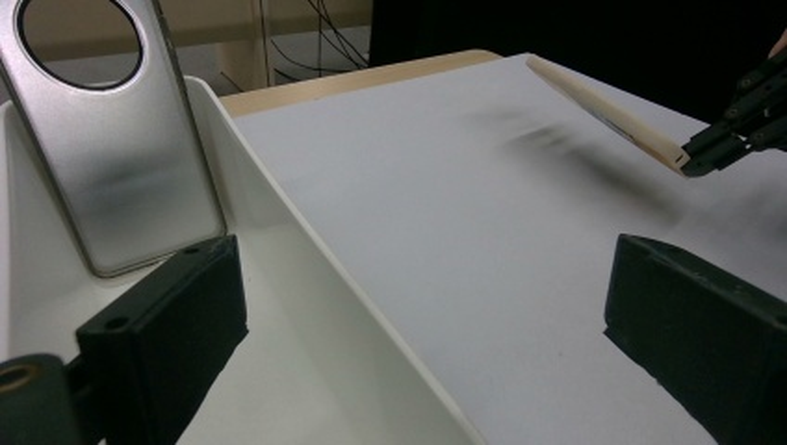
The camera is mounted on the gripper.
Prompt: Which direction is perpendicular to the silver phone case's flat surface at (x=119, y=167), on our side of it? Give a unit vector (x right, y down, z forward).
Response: [0.53, 0.21, -0.82]

